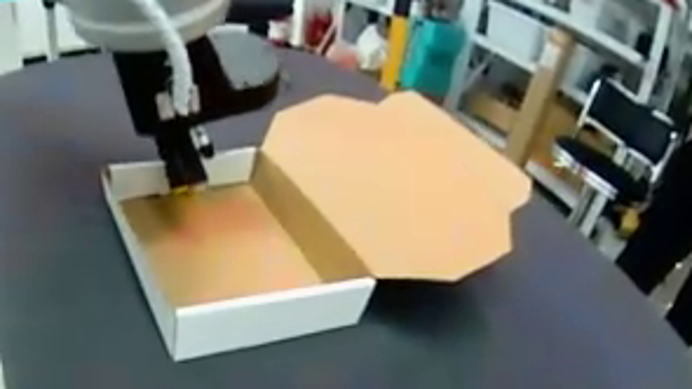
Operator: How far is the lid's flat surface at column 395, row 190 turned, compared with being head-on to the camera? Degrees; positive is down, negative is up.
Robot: -52
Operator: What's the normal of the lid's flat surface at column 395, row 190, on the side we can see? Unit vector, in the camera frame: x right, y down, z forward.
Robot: [0.01, -0.78, -0.63]
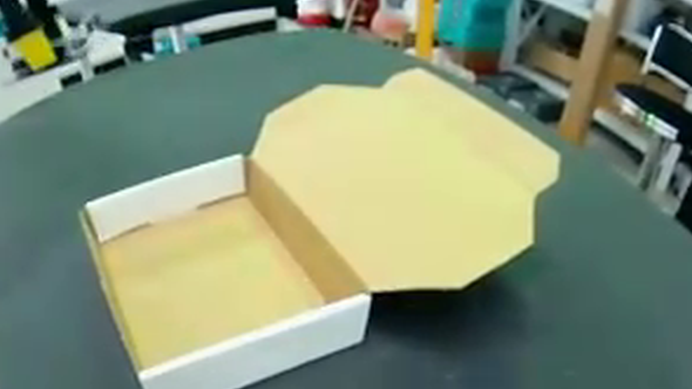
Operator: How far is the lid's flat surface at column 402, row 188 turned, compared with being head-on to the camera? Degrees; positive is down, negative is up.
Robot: -48
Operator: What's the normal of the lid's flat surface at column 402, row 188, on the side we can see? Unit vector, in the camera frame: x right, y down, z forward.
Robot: [-0.20, -0.72, -0.66]
